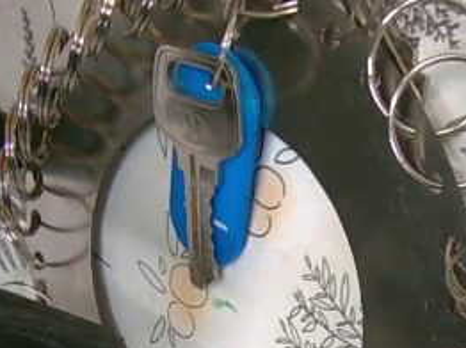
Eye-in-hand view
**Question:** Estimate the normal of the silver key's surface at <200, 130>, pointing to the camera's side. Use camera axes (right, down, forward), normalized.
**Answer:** (-0.59, 0.09, -0.80)

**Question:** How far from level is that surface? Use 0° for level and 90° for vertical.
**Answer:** 5°.

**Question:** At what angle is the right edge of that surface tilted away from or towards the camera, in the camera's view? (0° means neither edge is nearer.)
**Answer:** 39° towards.

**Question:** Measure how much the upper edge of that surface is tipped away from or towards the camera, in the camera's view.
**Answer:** 3° towards.

